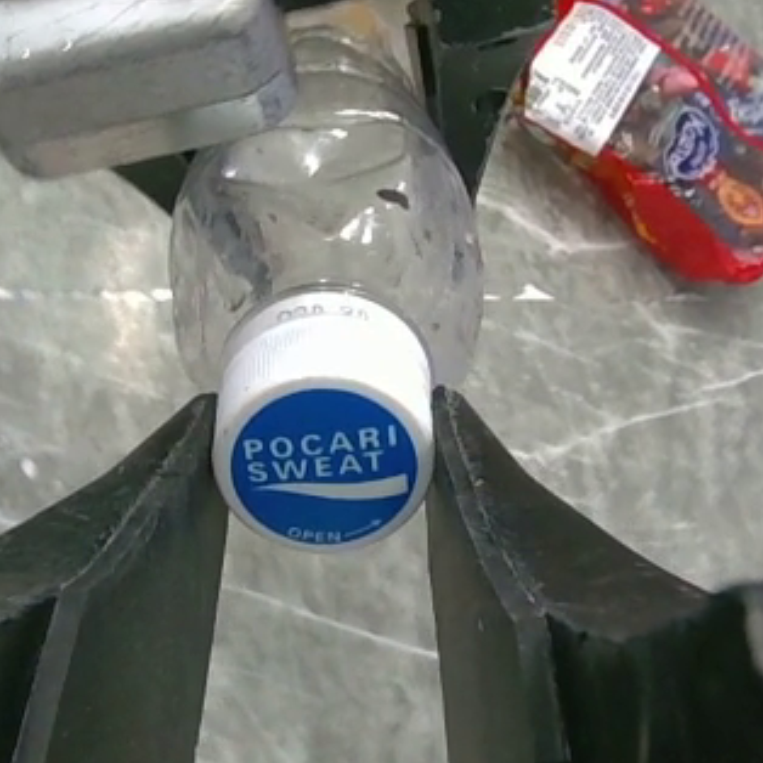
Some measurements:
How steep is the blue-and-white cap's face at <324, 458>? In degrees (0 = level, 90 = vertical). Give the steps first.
Normal (right, down, forward): [0.07, 0.46, -0.89]
Up: [0.36, -0.27, -0.89]
Result: 46°

